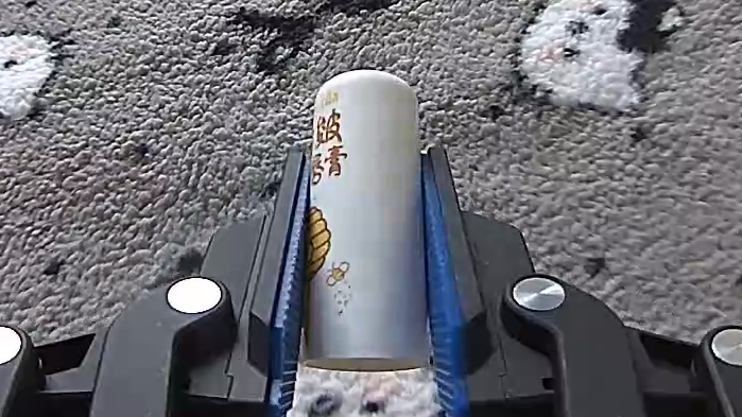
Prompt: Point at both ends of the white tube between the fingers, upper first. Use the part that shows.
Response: (366, 70) and (365, 369)

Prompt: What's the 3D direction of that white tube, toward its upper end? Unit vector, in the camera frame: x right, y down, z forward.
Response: x=0.00, y=-0.89, z=0.46

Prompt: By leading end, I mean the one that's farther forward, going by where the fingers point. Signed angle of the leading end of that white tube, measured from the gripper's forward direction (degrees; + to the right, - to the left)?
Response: 0

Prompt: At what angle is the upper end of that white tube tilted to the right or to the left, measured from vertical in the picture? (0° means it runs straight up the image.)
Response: 0°.

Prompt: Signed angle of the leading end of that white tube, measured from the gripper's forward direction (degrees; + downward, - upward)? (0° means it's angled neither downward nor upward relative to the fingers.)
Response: -30

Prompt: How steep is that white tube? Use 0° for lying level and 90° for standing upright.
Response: 2°.

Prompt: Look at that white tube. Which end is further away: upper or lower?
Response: Upper.

